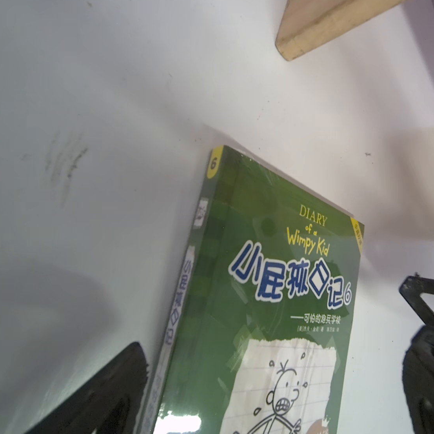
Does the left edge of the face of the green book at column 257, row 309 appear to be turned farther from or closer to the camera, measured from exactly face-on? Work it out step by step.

Normal (right, down, forward): [0.52, 0.02, -0.86]
Result: closer

